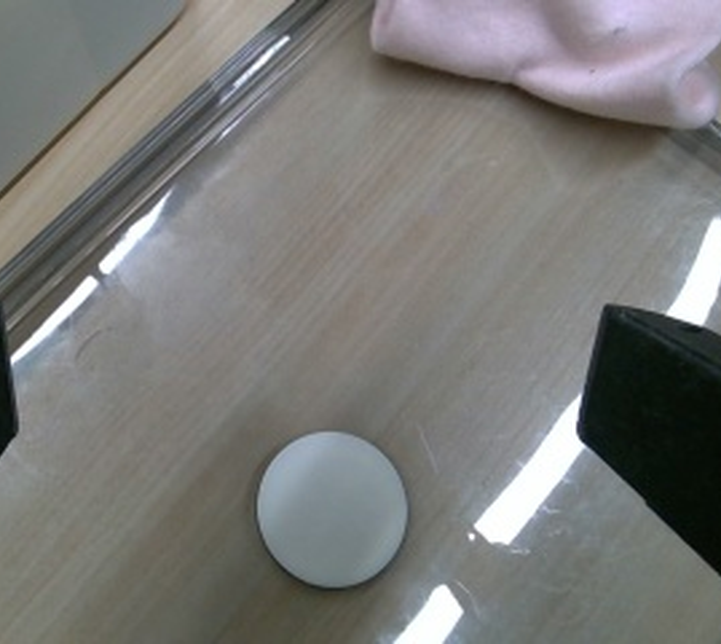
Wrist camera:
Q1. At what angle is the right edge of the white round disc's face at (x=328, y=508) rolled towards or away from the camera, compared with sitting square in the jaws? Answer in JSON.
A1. {"direction": "towards", "degrees": 3}

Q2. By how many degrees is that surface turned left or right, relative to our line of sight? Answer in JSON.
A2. {"direction": "right", "degrees": 4}

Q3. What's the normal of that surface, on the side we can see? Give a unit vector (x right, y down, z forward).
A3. x=0.12, y=-0.25, z=-0.96

